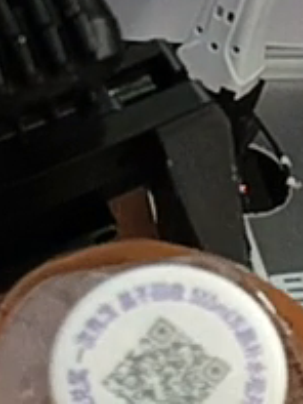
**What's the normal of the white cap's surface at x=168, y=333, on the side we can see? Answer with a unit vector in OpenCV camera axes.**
x=0.11, y=-0.23, z=-0.97

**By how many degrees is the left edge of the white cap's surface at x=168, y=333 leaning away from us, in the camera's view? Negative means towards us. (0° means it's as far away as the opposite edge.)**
-8

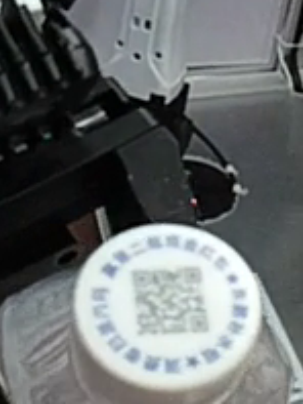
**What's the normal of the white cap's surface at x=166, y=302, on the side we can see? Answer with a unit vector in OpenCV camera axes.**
x=0.10, y=-0.47, z=-0.88

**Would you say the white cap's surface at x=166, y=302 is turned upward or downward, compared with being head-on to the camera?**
Up.

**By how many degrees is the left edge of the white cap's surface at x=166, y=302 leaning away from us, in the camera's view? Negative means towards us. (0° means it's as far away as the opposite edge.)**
-7

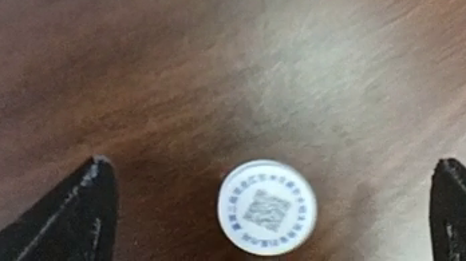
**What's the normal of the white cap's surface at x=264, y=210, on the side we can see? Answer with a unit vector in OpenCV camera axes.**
x=-0.05, y=-0.04, z=-1.00

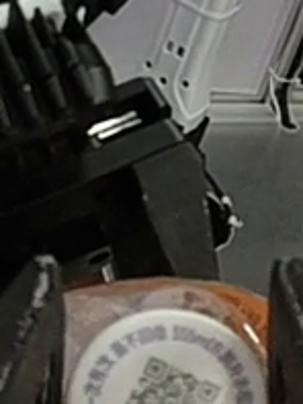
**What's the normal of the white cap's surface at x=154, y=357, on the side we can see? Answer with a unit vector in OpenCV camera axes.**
x=0.21, y=-0.32, z=-0.92

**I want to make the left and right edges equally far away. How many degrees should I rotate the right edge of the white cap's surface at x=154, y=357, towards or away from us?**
Turn it towards us by 13 deg.

